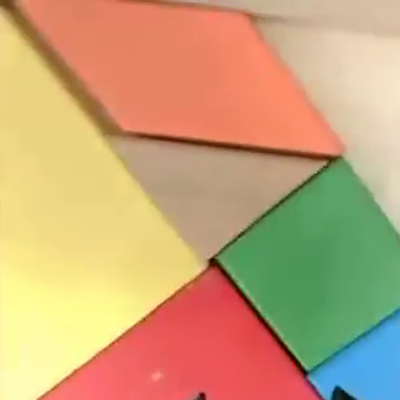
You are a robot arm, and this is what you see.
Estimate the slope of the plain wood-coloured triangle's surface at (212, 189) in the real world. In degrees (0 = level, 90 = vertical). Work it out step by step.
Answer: Normal (right, down, forward): x=-0.14, y=0.10, z=-0.98
Up: x=-0.18, y=0.14, z=-0.97
Result: 3 degrees
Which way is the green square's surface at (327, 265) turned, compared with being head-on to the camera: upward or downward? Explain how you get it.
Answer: Normal (right, down, forward): x=-0.18, y=0.15, z=-0.97
Result: Downward
